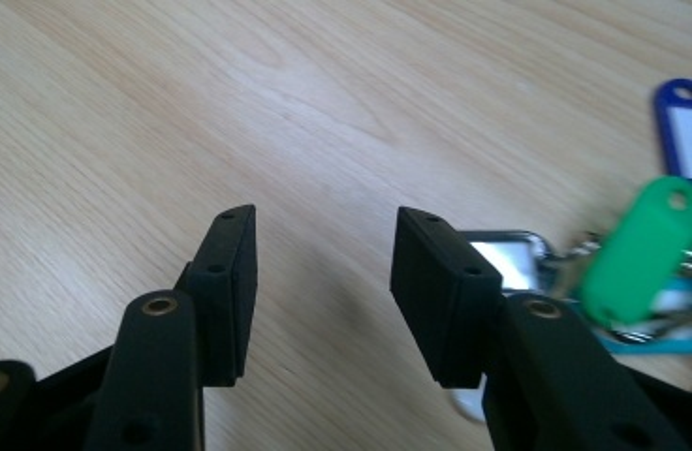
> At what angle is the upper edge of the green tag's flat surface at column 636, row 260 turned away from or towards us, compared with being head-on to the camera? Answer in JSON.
{"direction": "away", "degrees": 6}
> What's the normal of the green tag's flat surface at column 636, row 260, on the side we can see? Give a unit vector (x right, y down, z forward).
(-0.10, -0.16, -0.98)
